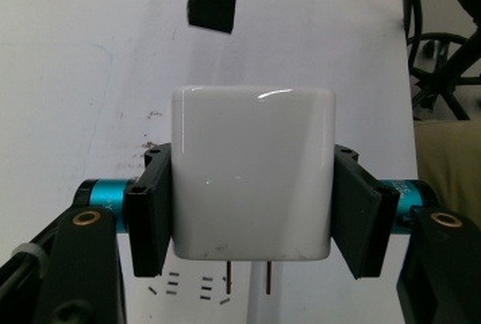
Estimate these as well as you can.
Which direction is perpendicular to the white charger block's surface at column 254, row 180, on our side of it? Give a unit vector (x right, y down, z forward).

x=0.02, y=0.07, z=-1.00

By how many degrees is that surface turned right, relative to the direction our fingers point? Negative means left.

-3

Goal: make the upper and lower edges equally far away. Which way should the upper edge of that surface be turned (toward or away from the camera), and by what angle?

Turn it away from the camera by 7 degrees.

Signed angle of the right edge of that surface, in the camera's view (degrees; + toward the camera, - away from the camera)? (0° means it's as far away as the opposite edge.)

-4

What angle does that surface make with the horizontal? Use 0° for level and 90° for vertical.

22 degrees.

